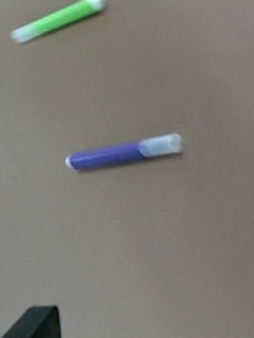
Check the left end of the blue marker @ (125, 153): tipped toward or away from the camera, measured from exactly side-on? Away from the camera.
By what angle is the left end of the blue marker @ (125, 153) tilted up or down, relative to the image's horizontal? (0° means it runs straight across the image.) Down by 11°.
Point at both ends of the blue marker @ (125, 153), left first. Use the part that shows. (66, 164) and (182, 142)
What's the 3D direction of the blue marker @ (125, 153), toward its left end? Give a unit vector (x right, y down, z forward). (-0.70, 0.11, 0.70)
